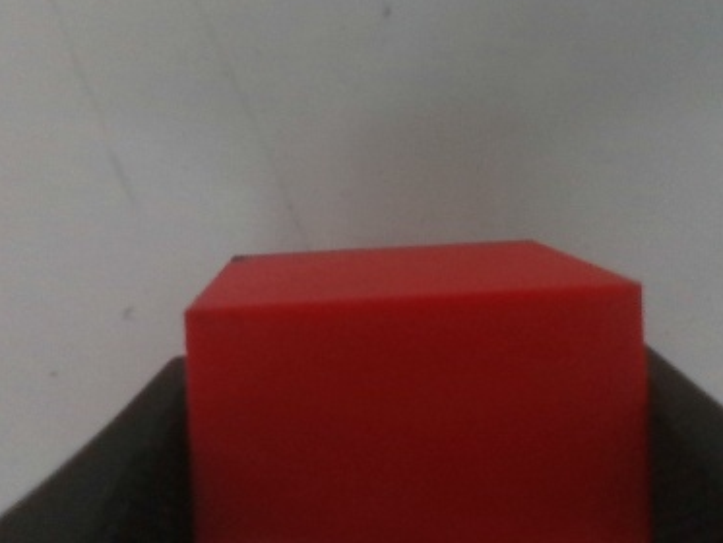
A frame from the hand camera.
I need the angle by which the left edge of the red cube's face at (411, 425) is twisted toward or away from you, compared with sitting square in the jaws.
Toward me by 5°

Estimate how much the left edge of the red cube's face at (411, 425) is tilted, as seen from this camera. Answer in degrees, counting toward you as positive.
6

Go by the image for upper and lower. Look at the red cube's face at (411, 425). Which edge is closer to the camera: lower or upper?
The upper edge

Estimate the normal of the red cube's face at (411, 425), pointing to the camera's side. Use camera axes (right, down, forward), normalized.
[0.05, 0.08, -1.00]

